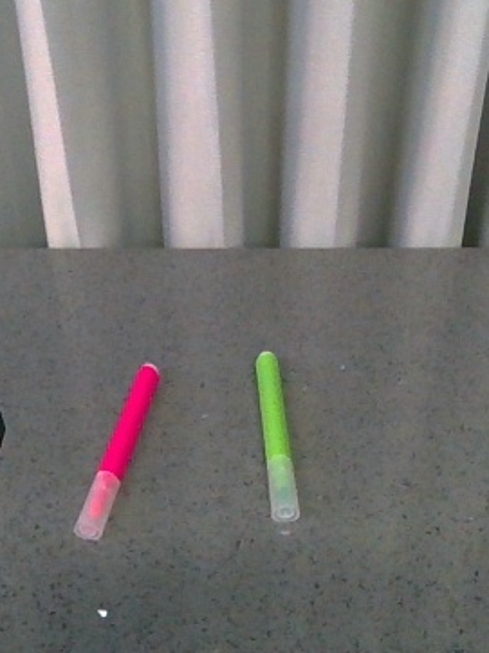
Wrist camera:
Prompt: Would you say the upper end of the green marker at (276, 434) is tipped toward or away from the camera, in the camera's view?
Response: away

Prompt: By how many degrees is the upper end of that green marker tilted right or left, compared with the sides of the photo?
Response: left by 7 degrees

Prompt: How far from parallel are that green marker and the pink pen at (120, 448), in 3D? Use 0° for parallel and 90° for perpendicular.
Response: 12 degrees

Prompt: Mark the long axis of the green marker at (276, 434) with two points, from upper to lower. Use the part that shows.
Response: (266, 352) and (286, 522)

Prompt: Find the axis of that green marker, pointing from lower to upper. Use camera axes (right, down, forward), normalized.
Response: (-0.05, -0.63, 0.78)

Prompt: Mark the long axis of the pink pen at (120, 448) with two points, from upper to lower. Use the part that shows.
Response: (153, 364) and (85, 539)

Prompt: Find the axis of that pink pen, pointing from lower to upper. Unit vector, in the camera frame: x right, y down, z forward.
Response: (0.16, -0.63, 0.76)

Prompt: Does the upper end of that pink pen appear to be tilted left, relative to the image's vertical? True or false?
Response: false

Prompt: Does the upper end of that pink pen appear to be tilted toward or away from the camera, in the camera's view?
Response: away

